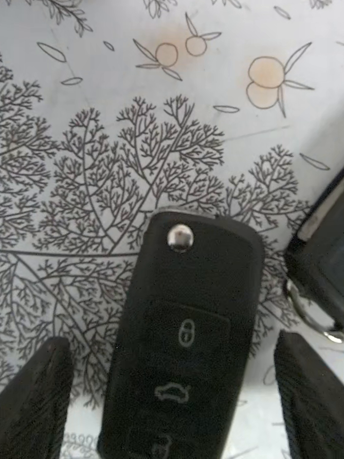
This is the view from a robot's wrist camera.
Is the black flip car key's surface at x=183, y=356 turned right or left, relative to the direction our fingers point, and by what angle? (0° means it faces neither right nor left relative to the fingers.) Right by 5 deg
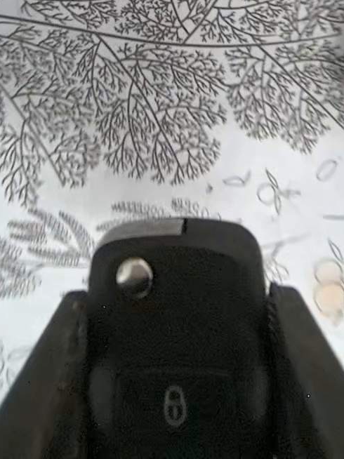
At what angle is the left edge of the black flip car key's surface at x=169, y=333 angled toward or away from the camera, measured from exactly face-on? Away by 5 deg
